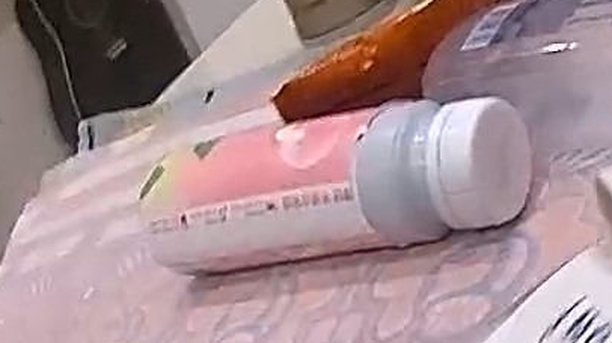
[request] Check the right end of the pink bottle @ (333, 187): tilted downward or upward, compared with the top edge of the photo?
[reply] upward
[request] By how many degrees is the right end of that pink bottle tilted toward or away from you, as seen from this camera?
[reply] toward me by 41 degrees
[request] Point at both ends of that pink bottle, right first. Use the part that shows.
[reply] (532, 159) and (139, 222)
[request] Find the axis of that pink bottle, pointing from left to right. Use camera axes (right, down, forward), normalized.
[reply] (0.75, -0.11, -0.65)
